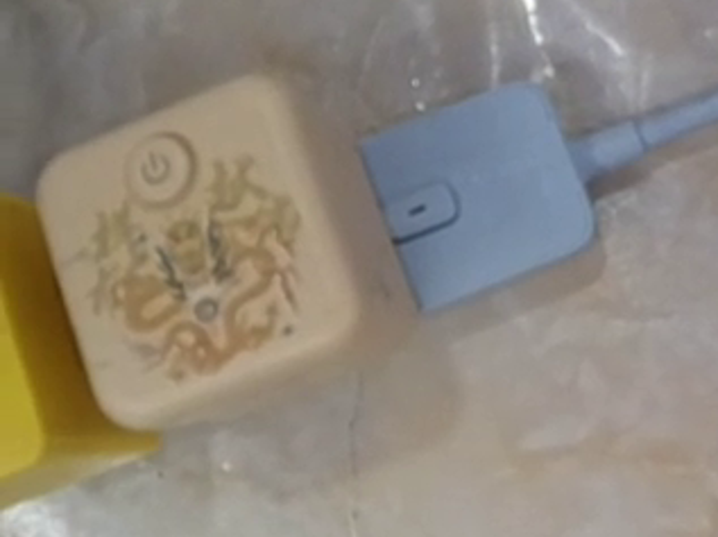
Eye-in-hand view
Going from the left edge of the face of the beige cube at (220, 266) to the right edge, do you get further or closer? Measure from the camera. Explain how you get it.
Normal (right, down, forward): [-0.24, -0.08, -0.97]
Result: Closer.
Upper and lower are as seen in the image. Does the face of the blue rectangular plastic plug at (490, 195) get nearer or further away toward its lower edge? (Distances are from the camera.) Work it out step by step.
Normal (right, down, forward): [-0.28, -0.11, -0.96]
Result: Nearer.
